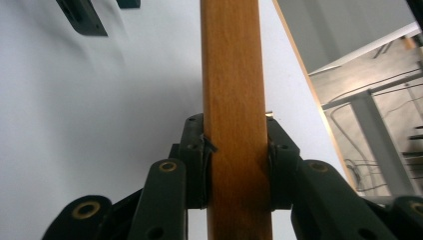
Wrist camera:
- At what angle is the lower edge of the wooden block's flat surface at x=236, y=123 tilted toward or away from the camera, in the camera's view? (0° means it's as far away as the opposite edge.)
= 3 deg toward the camera.
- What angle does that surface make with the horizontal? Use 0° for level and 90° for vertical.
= 34 deg.
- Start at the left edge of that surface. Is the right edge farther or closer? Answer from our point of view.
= Farther.
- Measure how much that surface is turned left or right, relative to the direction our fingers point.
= 5 deg right.
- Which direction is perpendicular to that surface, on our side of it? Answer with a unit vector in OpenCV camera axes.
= (0.09, -0.07, -0.99)
